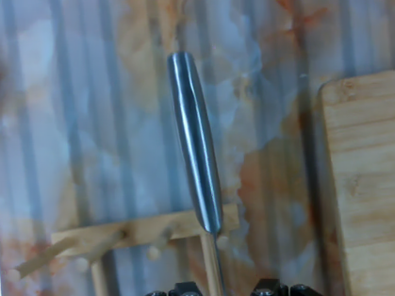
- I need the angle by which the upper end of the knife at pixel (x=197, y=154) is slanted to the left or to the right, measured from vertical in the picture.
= 11° to the left
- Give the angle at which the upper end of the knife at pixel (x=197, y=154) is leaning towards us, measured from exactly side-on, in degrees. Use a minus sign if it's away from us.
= 1
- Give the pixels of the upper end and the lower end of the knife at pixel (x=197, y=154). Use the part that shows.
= (x=177, y=52) and (x=217, y=252)
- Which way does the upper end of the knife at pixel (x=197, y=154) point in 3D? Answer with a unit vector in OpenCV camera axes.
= (-0.20, -0.98, -0.01)
